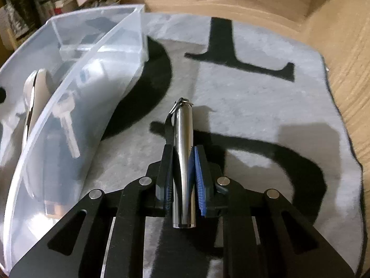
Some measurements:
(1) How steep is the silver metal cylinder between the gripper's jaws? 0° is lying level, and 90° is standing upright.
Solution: 4 deg
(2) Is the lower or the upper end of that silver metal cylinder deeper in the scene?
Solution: upper
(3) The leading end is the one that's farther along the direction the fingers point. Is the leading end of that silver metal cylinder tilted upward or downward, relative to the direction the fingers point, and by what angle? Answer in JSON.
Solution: {"direction": "up", "degrees": 44}
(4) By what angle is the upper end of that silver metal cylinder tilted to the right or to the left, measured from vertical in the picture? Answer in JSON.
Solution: {"direction": "left", "degrees": 1}
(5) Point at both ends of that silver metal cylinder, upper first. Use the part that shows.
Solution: (183, 98) and (184, 228)
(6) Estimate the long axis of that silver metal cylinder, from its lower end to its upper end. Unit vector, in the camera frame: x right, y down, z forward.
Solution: [-0.01, -0.93, 0.36]
